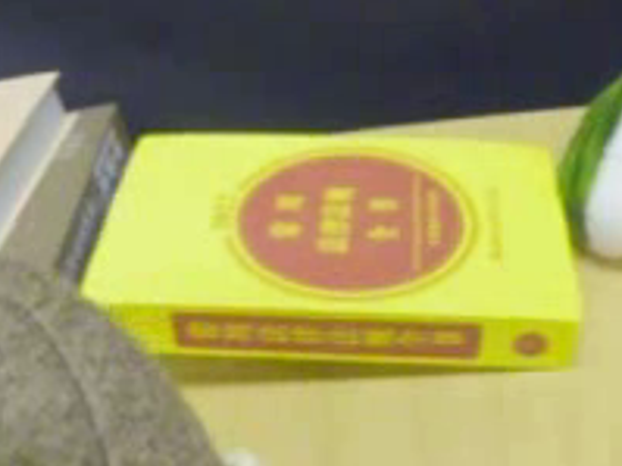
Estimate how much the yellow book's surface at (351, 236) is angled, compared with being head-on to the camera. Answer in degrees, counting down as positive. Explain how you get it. Normal (right, down, forward): (-0.02, -0.76, -0.65)
Result: -49
